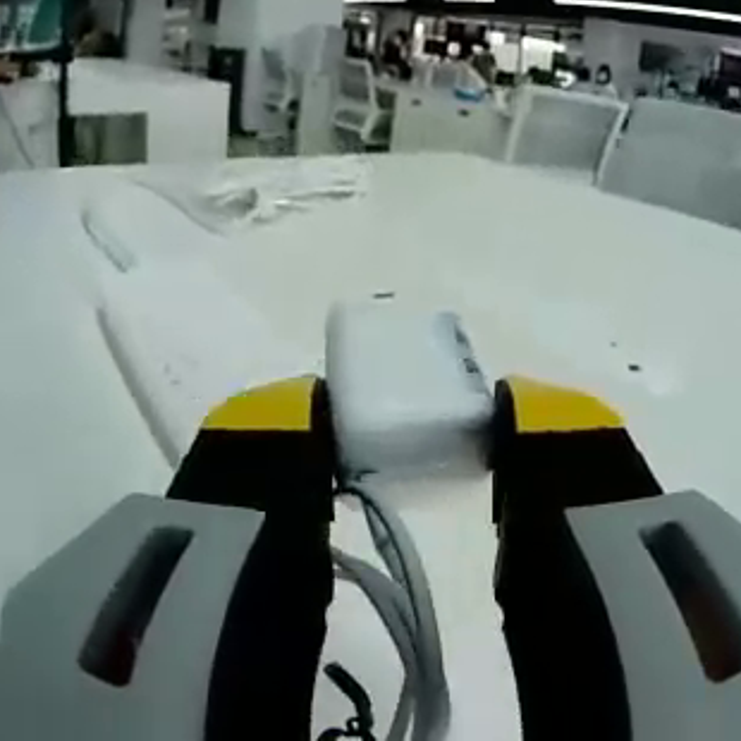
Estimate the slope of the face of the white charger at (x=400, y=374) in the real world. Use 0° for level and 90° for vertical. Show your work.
Normal (right, down, forward): [0.00, -0.76, -0.65]
Up: [0.08, -0.81, -0.58]
Result: 7°
